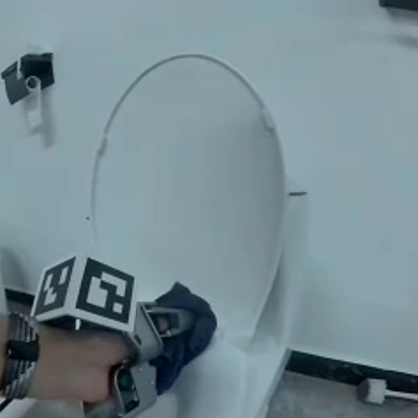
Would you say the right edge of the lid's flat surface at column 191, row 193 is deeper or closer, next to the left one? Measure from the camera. closer
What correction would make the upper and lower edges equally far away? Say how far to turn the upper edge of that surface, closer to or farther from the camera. turn it closer to the camera by 5 degrees
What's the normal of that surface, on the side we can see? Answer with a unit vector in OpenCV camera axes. x=-0.40, y=-0.02, z=-0.91
